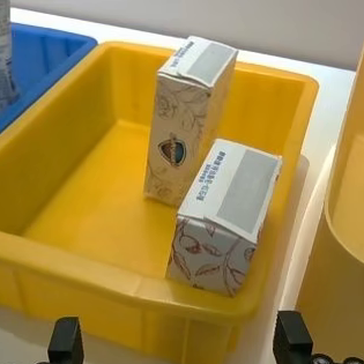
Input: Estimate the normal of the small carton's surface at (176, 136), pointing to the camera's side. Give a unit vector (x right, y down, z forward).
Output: (-0.28, 0.61, -0.75)
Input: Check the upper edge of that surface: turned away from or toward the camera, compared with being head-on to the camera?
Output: Toward
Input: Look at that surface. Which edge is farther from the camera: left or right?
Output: Left
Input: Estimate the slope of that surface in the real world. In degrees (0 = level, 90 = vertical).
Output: 89°
